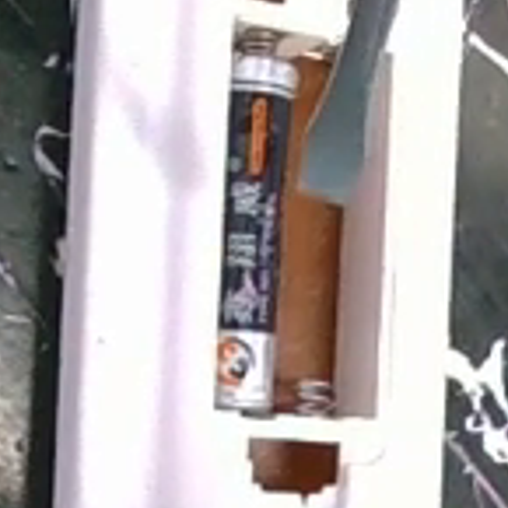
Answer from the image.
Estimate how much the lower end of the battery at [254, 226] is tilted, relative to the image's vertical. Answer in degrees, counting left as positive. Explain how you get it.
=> Ends: lower [244, 410]; upper [265, 34]
Result: 3
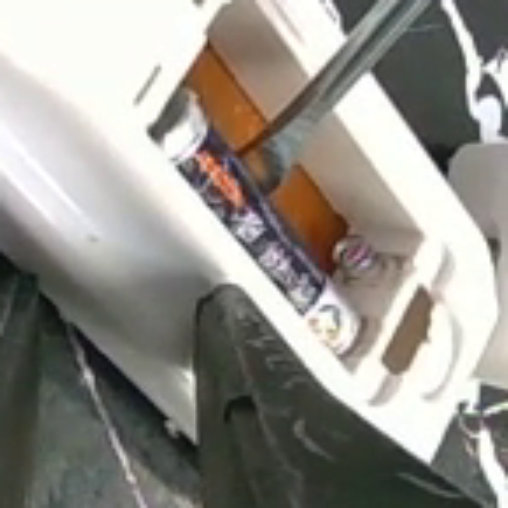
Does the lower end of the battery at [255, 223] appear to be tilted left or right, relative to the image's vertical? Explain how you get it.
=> Ends: lower [352, 344]; upper [161, 105]
Result: right
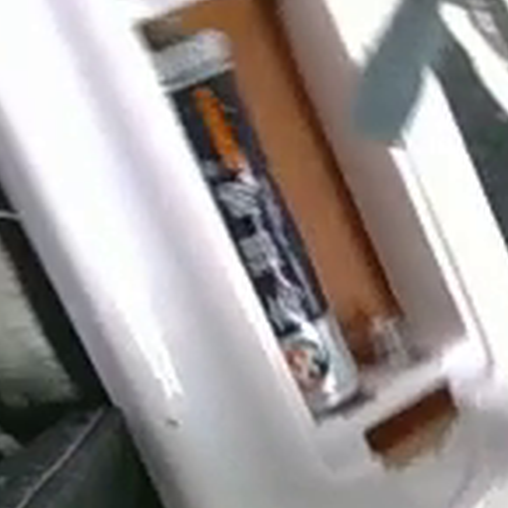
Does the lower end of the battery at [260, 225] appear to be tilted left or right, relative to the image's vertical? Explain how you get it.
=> Ends: lower [338, 408]; upper [180, 39]
Result: right
